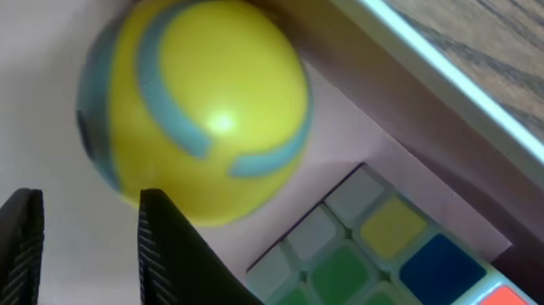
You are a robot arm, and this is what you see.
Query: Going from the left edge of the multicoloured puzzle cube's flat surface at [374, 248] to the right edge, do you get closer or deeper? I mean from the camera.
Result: Closer
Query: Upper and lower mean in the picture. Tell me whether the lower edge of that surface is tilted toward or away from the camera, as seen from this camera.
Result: Toward
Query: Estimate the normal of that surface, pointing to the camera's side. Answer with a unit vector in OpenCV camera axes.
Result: (-0.60, -0.63, -0.49)
